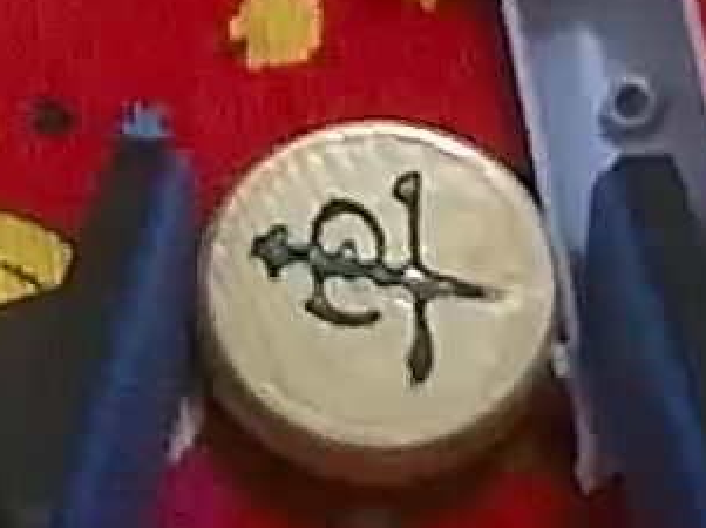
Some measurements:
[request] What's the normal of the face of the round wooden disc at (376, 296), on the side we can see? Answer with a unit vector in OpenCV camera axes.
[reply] x=0.04, y=-0.22, z=-0.97
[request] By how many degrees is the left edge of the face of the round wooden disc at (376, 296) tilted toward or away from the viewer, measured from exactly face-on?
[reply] 3° toward
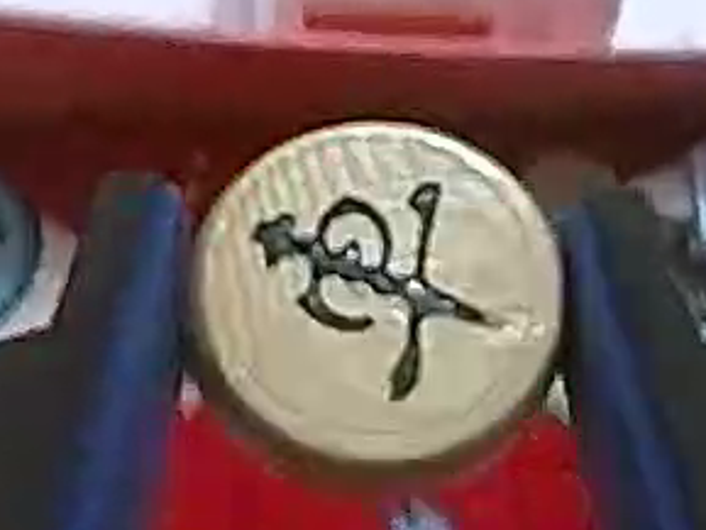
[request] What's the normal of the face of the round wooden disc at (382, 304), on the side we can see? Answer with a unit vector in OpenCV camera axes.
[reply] x=-0.06, y=-0.30, z=-0.95
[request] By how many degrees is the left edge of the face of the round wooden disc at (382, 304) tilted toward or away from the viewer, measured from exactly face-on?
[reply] 2° away
